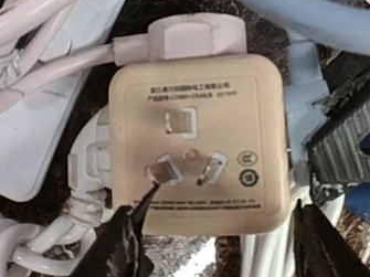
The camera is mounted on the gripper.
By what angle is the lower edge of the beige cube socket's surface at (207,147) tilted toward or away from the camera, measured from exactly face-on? away from the camera by 2 degrees
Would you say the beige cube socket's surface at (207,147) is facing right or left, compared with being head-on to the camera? left
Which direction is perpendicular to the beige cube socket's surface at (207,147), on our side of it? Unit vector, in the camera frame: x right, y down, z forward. x=-0.23, y=0.01, z=-0.97
